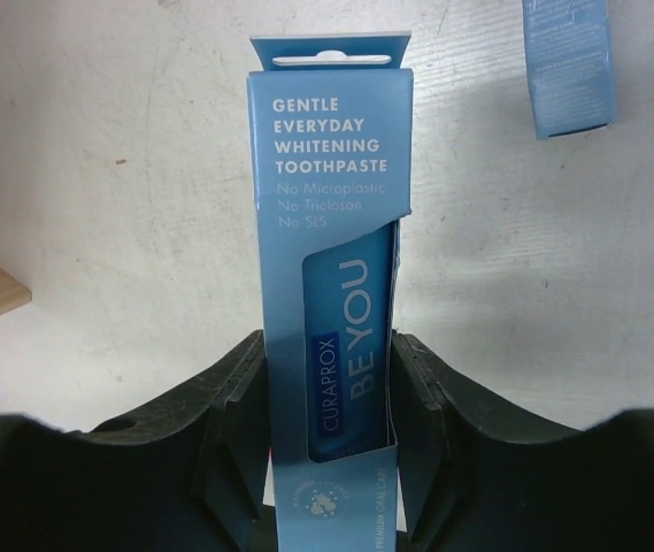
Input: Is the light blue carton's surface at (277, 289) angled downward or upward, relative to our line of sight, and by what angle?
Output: Downward by 19 degrees
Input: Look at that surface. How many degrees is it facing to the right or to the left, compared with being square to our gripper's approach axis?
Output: 0 degrees
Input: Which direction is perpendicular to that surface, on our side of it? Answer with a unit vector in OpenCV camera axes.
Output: x=-0.01, y=0.29, z=-0.96
